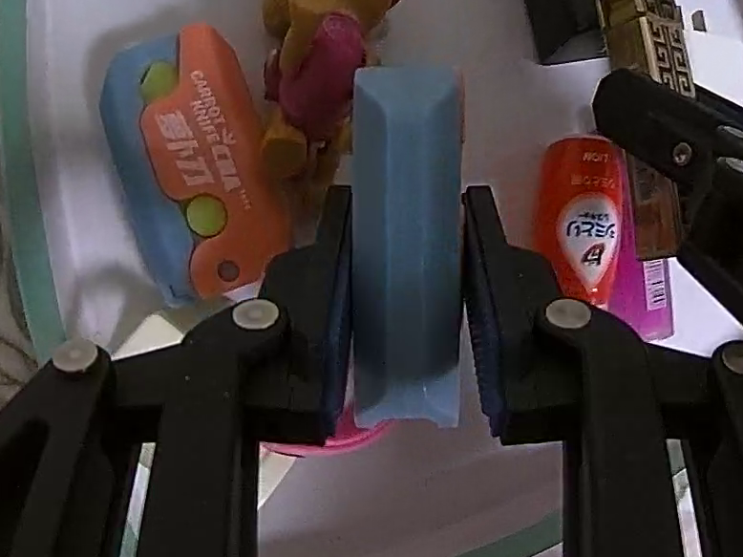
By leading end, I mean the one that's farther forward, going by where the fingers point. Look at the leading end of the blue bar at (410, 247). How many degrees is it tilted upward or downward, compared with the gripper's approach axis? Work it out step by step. Ends: upper (411, 65); lower (407, 426)
Axis, lower to upper (right, down, forward): [0.00, -0.96, -0.27]
Fingers: [0.04, -0.60, 0.80]
Result: 69° up.
